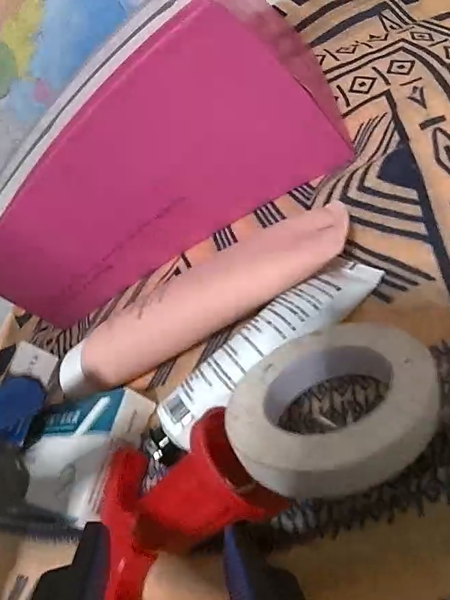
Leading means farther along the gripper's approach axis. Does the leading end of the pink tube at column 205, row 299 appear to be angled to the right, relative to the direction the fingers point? no
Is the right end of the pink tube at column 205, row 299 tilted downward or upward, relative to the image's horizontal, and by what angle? 30 degrees up
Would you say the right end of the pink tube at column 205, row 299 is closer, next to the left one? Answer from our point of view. yes
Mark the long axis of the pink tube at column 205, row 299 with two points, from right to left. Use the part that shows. column 353, row 220 and column 61, row 389
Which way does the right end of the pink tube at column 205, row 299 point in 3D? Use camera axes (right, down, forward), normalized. x=0.80, y=-0.46, z=-0.39
